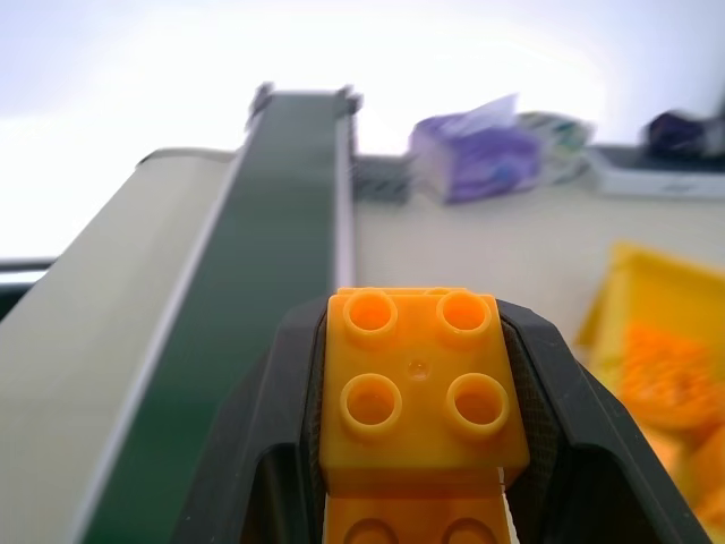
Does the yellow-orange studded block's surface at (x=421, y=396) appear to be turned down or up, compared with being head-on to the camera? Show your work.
Normal (right, down, forward): x=-0.03, y=-0.60, z=-0.80
Result: up
